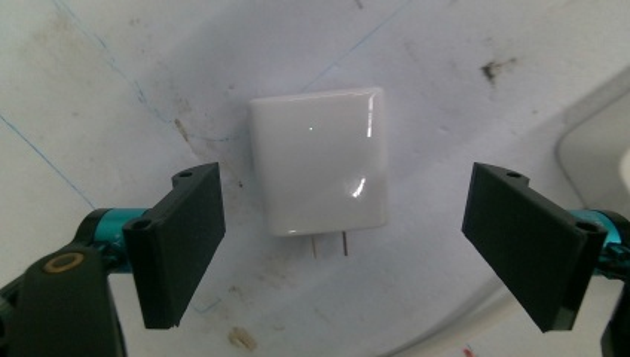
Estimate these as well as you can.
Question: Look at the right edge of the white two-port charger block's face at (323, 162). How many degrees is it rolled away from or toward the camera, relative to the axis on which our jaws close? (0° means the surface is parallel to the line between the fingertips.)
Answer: 1° toward the camera

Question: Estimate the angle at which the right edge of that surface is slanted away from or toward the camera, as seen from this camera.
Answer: 0°

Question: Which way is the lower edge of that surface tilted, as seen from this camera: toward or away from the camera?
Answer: Away from the camera

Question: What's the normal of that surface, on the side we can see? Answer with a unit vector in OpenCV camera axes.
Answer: x=-0.02, y=0.20, z=-0.98

